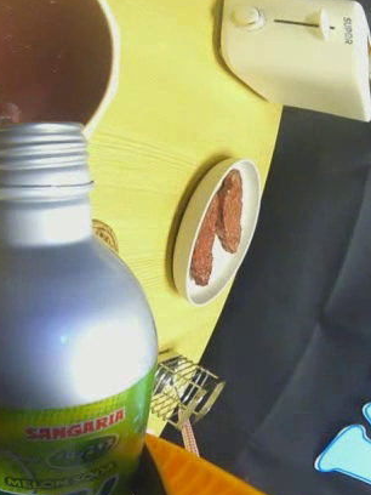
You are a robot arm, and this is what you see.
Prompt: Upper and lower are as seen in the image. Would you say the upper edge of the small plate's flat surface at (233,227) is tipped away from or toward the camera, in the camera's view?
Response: toward

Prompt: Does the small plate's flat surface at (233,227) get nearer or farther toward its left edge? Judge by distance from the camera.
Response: nearer

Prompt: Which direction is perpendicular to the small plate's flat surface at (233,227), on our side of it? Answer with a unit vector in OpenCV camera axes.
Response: [0.85, 0.31, -0.42]

